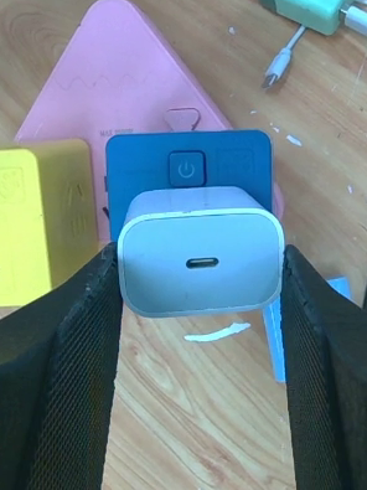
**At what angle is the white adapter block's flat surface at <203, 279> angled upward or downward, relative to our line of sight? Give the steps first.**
Normal (right, down, forward): (0.02, 0.14, -0.99)
Result: 12° down

